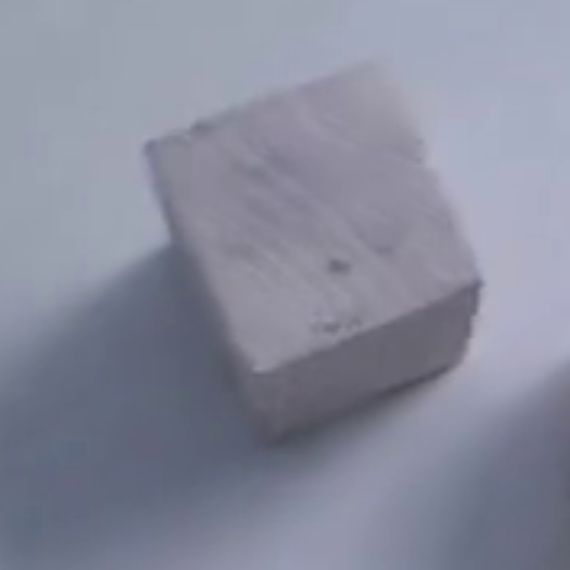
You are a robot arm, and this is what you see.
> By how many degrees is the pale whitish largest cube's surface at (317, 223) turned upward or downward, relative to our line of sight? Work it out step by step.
Normal (right, down, forward): x=-0.02, y=-0.33, z=-0.94
Result: Up by 21 degrees
